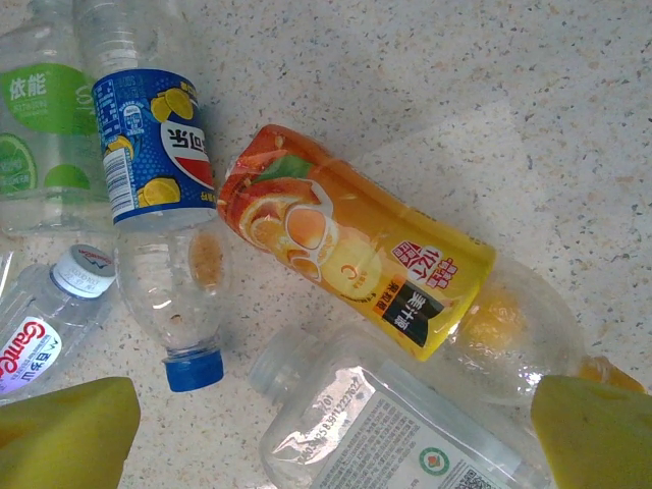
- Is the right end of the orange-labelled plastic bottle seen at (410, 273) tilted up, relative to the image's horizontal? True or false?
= False
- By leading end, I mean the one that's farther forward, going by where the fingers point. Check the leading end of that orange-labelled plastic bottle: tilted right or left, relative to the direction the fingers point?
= Left
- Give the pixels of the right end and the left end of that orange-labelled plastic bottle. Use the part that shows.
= (627, 411) and (235, 161)
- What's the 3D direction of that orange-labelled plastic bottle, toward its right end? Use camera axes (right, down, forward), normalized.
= (0.82, 0.53, -0.22)
